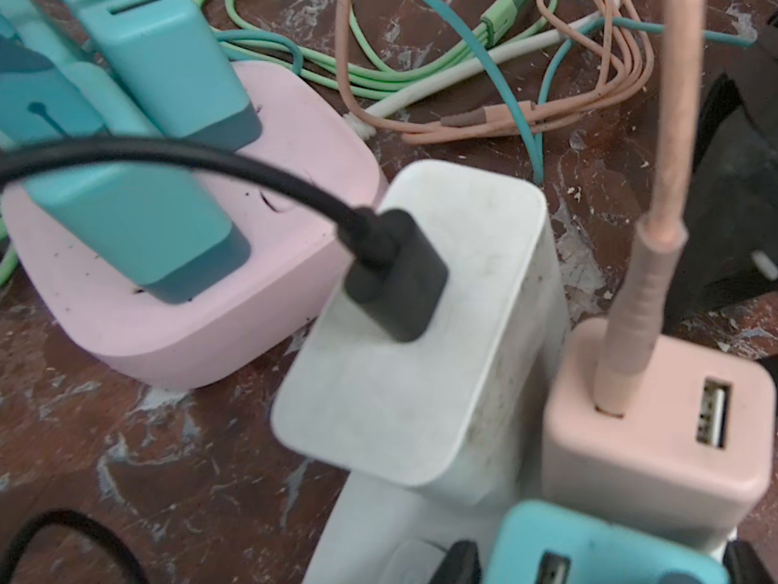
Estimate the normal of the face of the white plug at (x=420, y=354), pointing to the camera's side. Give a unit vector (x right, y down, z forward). x=-0.30, y=-0.45, z=-0.84
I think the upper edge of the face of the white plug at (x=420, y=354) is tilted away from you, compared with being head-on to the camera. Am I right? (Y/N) Y
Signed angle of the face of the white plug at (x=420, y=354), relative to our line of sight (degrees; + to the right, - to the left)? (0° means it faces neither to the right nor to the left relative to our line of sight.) -16
